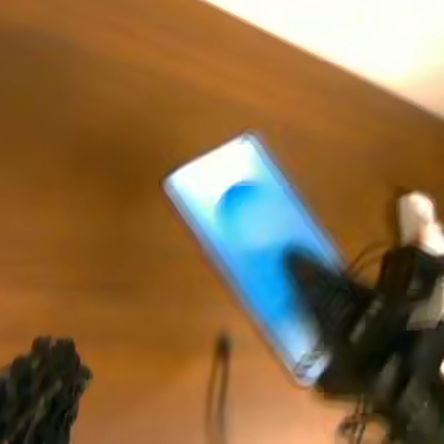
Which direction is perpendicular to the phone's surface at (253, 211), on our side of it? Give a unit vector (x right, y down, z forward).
(0.23, -0.34, -0.91)

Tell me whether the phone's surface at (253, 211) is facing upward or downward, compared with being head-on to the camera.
upward

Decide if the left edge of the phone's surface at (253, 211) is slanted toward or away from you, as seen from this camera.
toward me

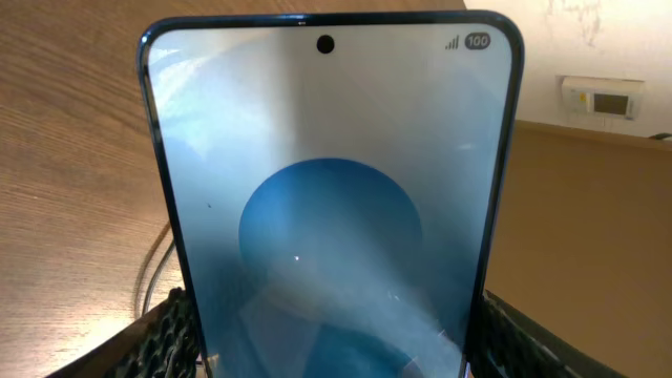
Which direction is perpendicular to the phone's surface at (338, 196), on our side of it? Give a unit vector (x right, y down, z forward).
(-0.04, 0.35, -0.94)

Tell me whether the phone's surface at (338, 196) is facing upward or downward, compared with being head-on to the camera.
downward

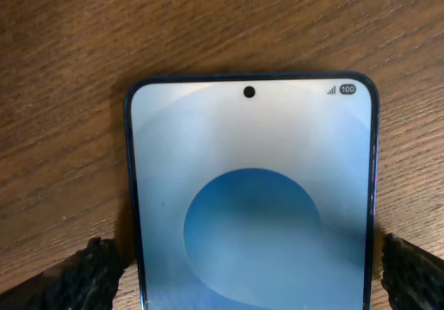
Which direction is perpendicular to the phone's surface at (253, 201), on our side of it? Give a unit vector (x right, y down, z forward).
(-0.13, 0.13, -0.98)

